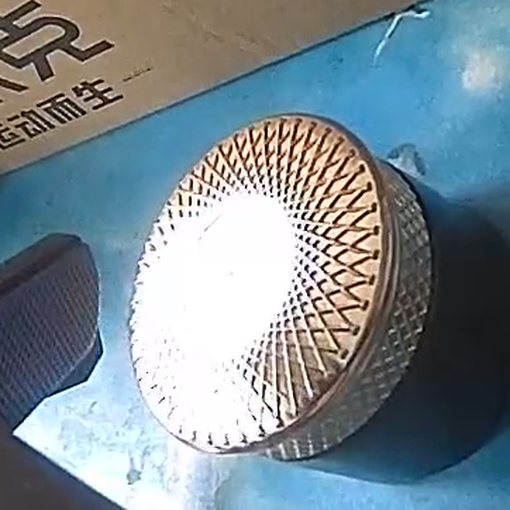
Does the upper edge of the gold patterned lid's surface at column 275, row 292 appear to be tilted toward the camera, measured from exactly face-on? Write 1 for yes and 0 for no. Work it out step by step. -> Normal (right, down, forward): [-0.61, -0.26, -0.74]
Result: 0
